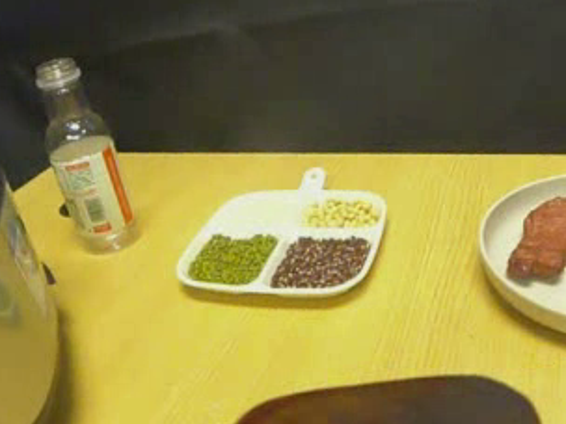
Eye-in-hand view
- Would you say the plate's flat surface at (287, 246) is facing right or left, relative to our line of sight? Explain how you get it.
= Normal (right, down, forward): x=-0.17, y=-0.86, z=-0.49
Result: left
